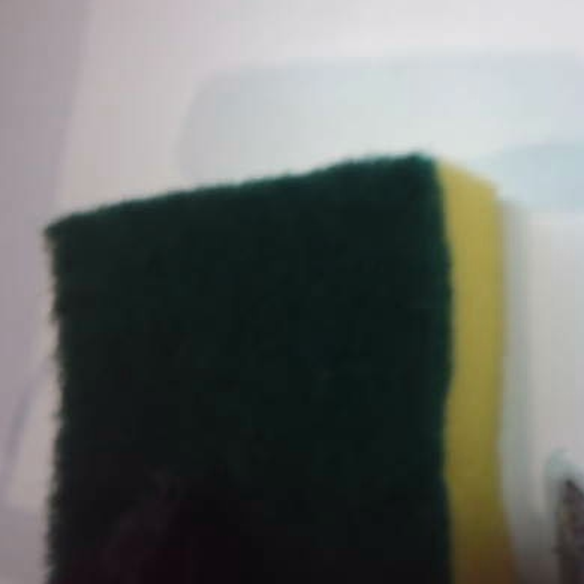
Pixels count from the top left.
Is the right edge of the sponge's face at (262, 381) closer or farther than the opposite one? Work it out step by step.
Normal (right, down, forward): [-0.54, -0.10, -0.84]
Result: closer
